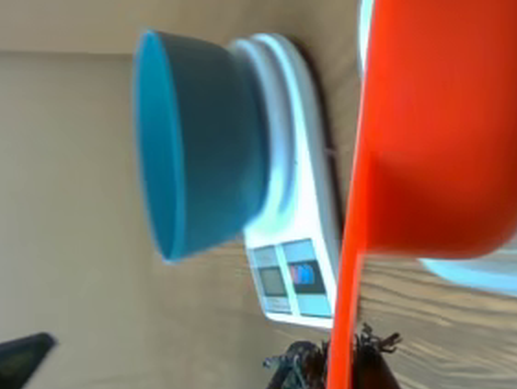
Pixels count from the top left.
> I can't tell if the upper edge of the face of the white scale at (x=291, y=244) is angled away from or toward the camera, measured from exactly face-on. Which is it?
toward
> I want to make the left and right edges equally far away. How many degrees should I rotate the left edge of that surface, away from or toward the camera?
turn it 68 deg toward the camera
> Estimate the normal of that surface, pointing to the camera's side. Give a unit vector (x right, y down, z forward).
[-0.92, 0.20, -0.33]
